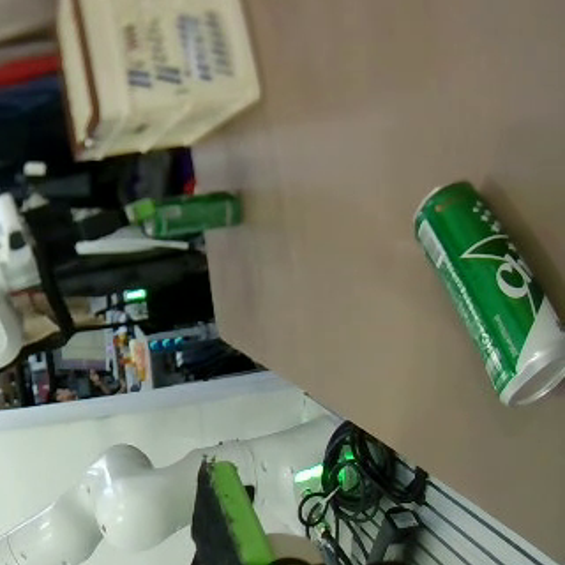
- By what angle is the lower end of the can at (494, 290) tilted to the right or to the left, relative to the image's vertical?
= Right by 27 degrees
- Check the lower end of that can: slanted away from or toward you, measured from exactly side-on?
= Toward
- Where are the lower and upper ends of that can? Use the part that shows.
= (543, 395) and (436, 189)
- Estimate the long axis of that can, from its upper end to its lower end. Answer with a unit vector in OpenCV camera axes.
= (0.28, 0.77, -0.57)
